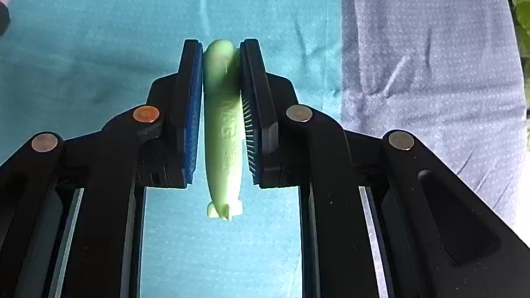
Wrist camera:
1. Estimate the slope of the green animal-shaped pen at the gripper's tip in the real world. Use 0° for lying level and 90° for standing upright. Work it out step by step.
Ends: lower [224, 220]; upper [222, 40]
Axis, upper to lower (right, down, forward): x=0.02, y=0.98, z=0.18
Up: x=0.07, y=-0.06, z=-1.00
Result: 14 degrees.
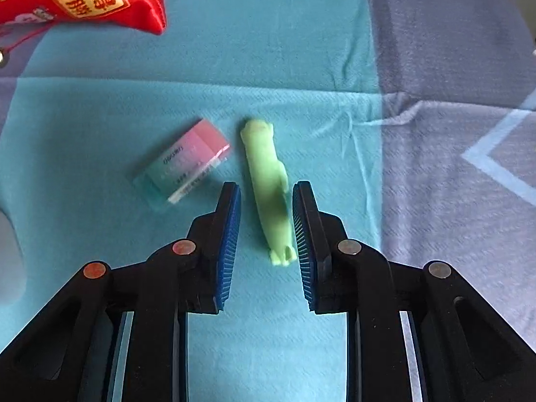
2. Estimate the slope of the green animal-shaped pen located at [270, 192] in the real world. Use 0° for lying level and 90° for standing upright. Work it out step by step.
Ends: upper [254, 118]; lower [285, 265]
Axis, lower to upper (right, down, forward): x=-0.20, y=-0.97, z=0.12
Up: x=-0.04, y=-0.16, z=-0.99
Result: 3 degrees.
